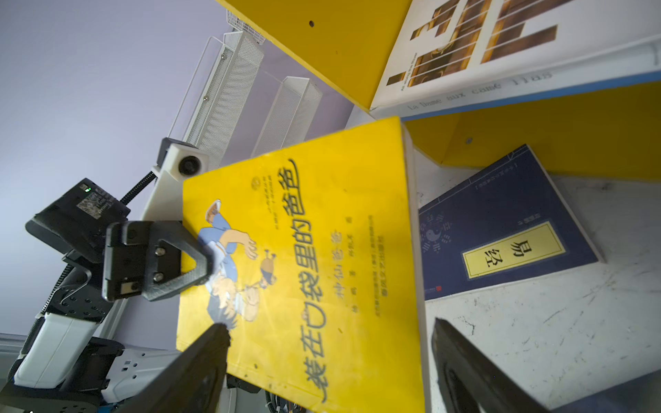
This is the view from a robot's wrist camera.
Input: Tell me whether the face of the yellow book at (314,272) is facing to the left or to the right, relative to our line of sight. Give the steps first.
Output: Normal (right, down, forward): [-0.54, -0.03, -0.84]
Result: To the left.
